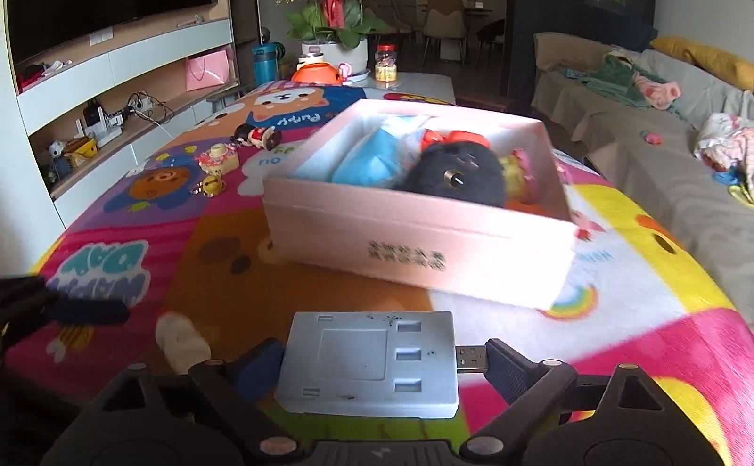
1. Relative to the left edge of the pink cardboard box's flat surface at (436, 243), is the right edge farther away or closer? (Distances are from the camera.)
Closer.
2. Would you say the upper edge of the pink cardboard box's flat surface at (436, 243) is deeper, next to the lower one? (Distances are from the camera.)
No.
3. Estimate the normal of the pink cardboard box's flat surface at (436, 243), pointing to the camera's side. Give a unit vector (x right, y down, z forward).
[-0.30, 0.56, -0.78]
